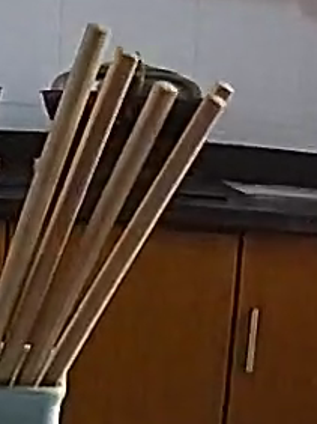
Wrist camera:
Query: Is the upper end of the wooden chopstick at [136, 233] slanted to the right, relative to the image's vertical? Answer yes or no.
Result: Yes.
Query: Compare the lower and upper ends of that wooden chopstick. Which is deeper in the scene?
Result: Lower.
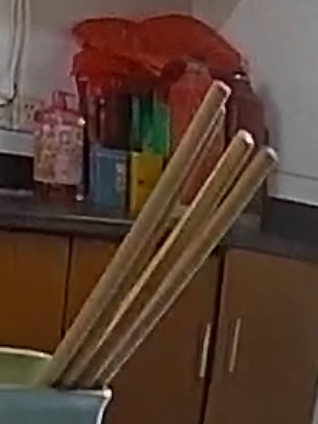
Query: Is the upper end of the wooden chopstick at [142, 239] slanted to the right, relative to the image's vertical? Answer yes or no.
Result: Yes.
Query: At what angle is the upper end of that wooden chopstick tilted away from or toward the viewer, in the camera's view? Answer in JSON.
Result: {"direction": "toward", "degrees": 4}
